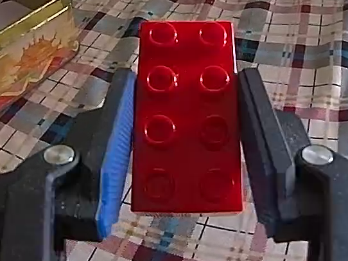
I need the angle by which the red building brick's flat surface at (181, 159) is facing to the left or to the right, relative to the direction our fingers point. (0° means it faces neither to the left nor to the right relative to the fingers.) To the left by 6 degrees.
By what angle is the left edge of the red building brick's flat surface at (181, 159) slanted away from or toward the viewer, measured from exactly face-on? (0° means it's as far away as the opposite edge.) Away from the viewer by 5 degrees.
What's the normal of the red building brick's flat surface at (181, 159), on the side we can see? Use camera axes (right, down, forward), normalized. [-0.11, -0.06, -0.99]
